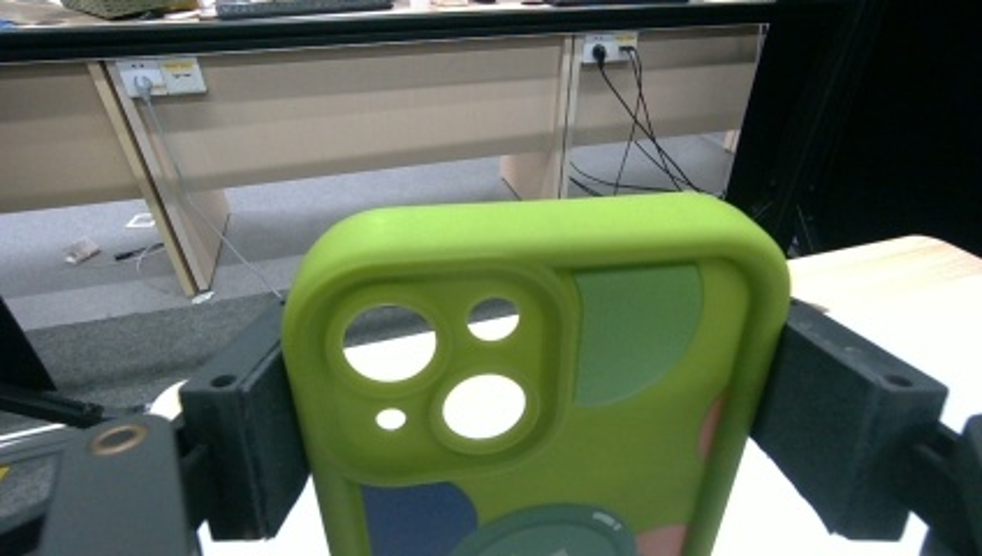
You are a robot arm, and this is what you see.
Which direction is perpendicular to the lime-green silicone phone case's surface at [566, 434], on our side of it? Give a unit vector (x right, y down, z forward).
x=0.11, y=0.39, z=-0.91
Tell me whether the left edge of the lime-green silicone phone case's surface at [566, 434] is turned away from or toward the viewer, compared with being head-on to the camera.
Toward.
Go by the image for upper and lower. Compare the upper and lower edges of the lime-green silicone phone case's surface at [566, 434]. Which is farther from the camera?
Lower.
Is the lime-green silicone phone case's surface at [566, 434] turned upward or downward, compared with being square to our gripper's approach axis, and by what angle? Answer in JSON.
{"direction": "down", "degrees": 6}
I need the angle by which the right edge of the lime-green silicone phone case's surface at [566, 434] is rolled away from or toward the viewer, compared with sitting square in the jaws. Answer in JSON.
{"direction": "away", "degrees": 6}
